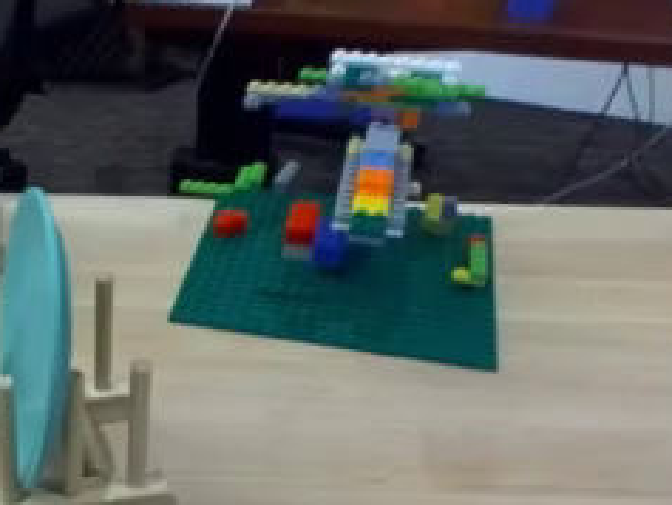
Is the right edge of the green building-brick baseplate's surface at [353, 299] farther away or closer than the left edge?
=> farther away
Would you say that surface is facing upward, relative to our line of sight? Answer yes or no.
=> yes
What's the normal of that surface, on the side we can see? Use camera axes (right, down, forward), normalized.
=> [0.13, -0.87, -0.48]
